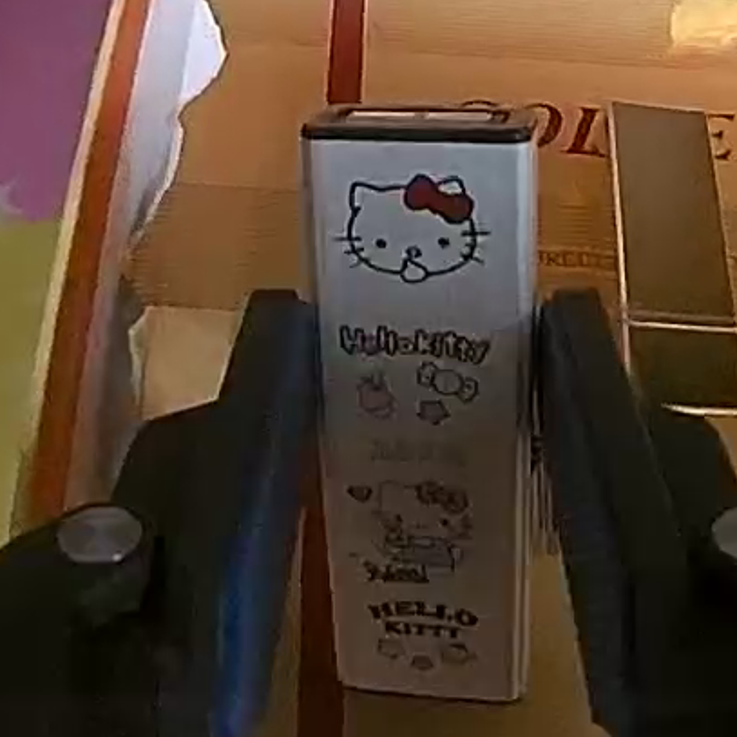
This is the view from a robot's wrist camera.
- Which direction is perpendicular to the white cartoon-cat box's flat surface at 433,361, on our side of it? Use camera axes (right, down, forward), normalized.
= [-0.17, 0.40, -0.90]
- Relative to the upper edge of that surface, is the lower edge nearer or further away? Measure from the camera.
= further away
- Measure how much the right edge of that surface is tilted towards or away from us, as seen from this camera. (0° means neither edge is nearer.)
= towards us by 7°
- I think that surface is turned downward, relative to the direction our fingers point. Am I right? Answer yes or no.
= no
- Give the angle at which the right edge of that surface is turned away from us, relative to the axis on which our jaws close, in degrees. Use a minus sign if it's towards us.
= -8
